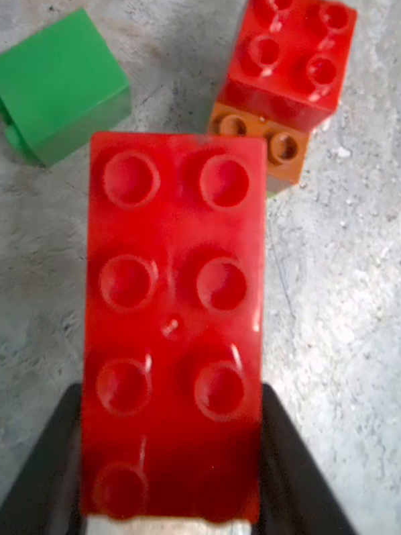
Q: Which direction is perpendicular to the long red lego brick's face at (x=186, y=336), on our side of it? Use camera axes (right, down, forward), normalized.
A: [0.09, 0.17, -0.98]
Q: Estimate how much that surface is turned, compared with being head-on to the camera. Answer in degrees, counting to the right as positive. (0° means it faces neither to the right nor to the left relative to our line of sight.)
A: 3
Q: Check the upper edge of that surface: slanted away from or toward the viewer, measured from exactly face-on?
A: Toward
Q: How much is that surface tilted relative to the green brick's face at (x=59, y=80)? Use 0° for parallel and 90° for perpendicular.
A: 9 deg
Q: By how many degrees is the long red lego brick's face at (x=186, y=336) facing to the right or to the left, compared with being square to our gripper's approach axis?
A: 1 deg right
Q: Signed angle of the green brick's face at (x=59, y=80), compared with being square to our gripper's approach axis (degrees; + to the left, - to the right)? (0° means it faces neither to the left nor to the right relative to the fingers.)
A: -4
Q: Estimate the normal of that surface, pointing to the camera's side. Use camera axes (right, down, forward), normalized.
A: [0.13, 0.02, -0.99]
